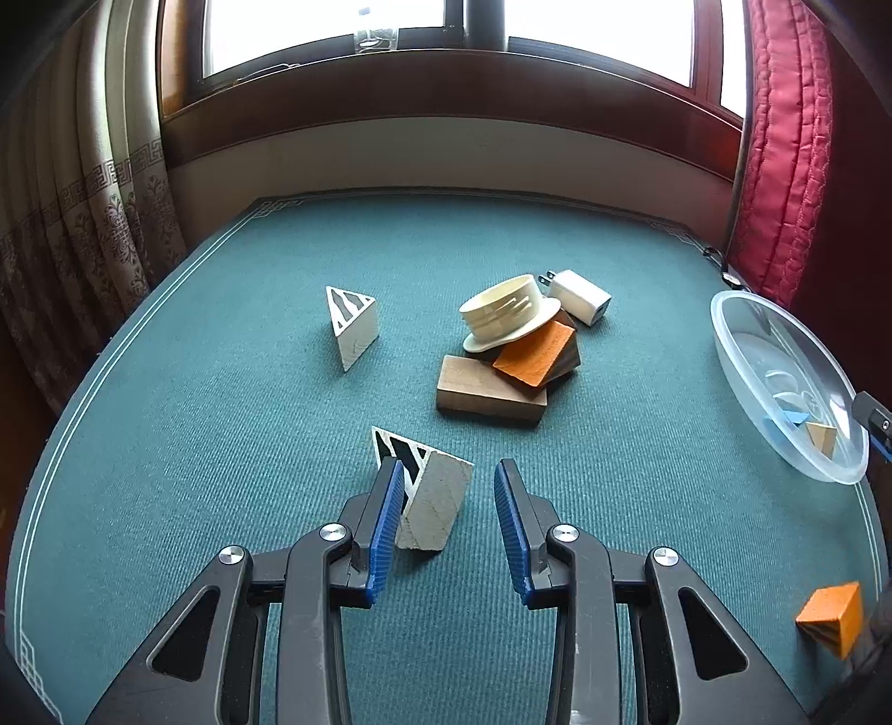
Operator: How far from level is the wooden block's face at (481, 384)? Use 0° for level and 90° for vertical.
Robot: 1°
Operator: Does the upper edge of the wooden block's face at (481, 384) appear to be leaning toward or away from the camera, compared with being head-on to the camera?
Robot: away from the camera
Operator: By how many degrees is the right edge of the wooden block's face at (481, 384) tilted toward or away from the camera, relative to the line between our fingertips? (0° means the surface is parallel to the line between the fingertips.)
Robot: away from the camera by 1°
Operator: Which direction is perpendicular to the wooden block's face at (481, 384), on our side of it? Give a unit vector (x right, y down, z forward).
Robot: (0.03, -0.69, -0.72)
